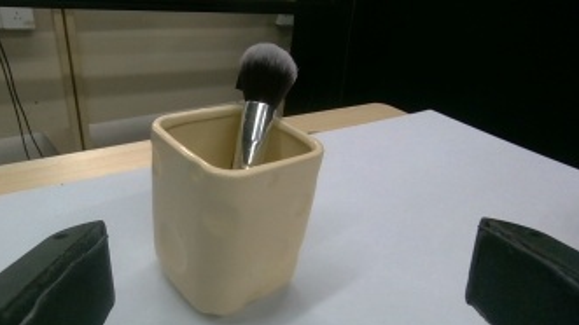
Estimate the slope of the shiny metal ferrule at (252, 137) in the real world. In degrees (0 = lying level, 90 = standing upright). 56 degrees
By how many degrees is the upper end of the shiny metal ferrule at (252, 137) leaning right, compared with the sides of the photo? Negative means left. 13
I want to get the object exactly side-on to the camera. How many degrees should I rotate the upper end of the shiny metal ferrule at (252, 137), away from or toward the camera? Turn it toward the camera by 10 degrees
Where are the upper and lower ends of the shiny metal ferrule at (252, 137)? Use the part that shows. (260, 102) and (244, 171)
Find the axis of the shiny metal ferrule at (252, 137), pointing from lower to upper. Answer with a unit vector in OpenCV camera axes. x=0.23, y=-0.97, z=0.13
